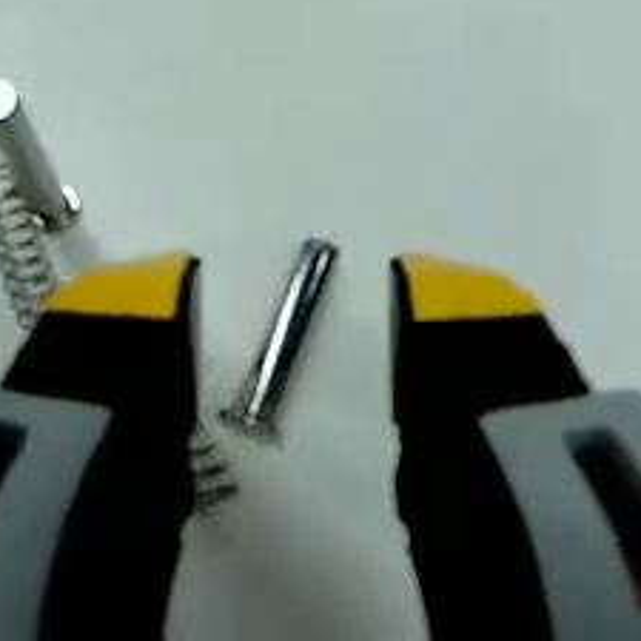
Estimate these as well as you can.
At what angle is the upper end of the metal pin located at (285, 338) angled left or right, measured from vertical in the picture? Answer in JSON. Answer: {"direction": "right", "degrees": 21}
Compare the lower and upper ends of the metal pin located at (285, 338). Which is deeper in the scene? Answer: upper
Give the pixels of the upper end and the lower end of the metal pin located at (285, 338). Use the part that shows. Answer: (322, 240) and (246, 434)
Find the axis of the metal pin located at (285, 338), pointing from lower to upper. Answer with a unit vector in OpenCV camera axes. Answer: x=0.28, y=-0.87, z=0.41
